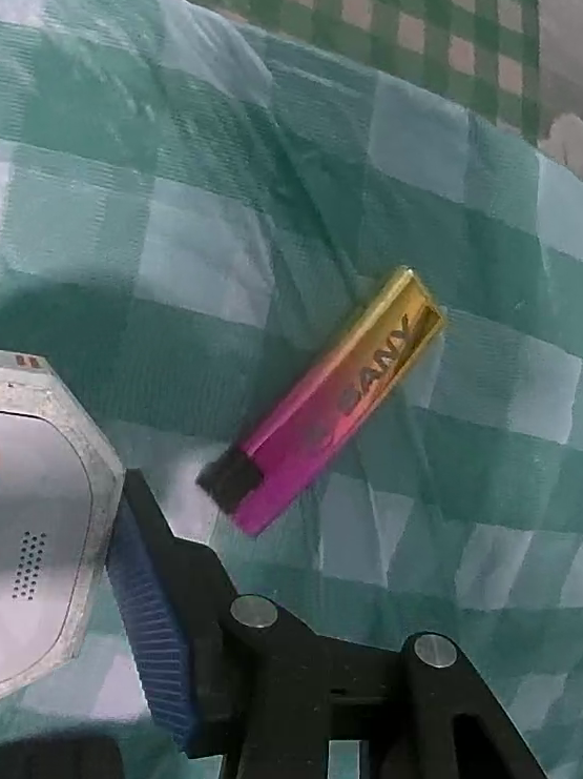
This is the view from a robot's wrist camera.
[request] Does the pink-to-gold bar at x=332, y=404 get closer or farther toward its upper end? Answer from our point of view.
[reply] Farther
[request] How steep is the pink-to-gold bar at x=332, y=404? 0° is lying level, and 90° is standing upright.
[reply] 1°
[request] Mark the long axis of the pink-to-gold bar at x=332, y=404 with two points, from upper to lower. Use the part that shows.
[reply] x=428, y=286 and x=225, y=515
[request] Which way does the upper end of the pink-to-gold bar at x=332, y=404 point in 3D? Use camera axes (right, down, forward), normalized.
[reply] (0.68, -0.71, 0.17)
